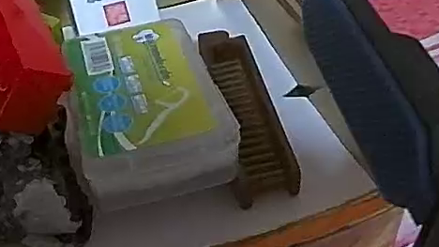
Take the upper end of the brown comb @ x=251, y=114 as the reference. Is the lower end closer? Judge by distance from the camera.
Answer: yes
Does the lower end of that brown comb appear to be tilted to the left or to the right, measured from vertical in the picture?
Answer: to the right
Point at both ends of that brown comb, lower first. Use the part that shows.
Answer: x=280, y=200 and x=220, y=27
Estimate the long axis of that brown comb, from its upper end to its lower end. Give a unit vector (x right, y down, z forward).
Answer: [0.20, 0.71, -0.68]
